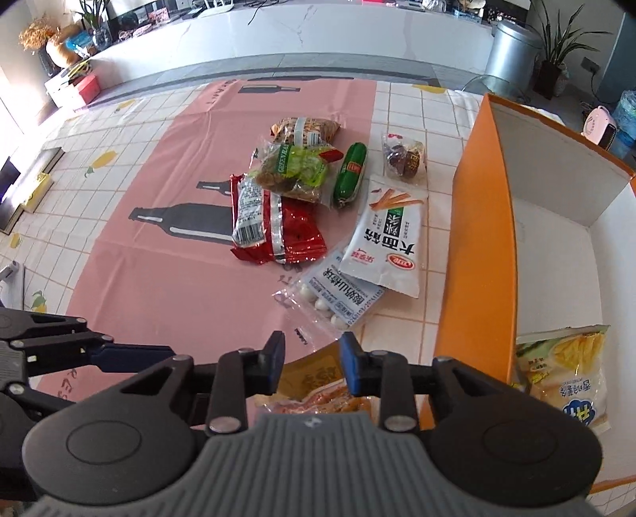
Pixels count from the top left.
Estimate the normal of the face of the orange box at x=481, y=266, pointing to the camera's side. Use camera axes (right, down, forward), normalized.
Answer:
x=-0.95, y=-0.24, z=0.17
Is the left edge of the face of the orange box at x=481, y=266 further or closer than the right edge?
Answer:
further
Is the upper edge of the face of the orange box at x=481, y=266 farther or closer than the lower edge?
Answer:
farther
